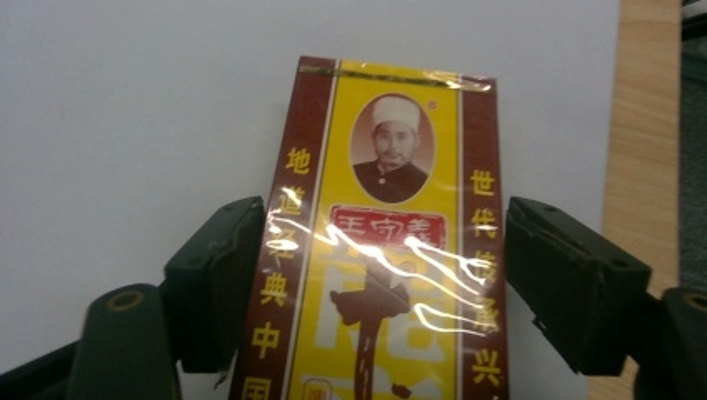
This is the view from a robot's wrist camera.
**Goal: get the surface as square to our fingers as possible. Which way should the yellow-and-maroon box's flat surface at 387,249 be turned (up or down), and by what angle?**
turn it 38 deg down

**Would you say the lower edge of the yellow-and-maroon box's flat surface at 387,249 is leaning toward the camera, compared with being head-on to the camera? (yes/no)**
yes

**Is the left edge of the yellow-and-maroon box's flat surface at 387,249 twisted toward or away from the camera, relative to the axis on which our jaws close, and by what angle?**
2 deg toward the camera

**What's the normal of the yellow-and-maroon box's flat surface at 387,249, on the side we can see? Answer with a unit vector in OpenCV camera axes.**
x=0.04, y=-0.34, z=-0.94

